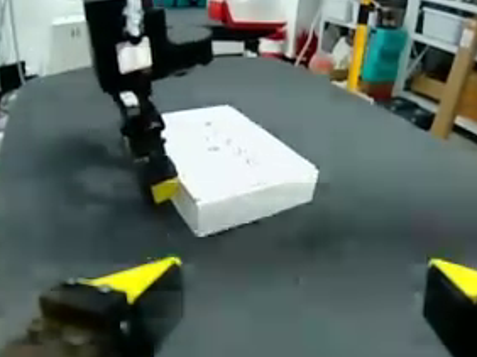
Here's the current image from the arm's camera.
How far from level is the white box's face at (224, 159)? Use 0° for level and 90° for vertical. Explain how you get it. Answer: Normal (right, down, forward): x=0.06, y=-0.83, z=-0.55
Up: x=0.05, y=-0.84, z=-0.54
Result: 1 degree
